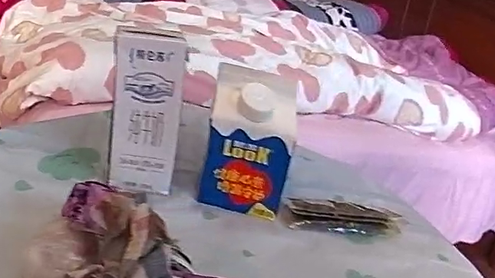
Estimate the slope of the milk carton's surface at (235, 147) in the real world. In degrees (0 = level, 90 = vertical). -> 89°
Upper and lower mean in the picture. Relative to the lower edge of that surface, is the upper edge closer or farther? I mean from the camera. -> Closer
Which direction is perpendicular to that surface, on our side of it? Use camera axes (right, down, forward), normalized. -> (0.04, 0.35, -0.94)
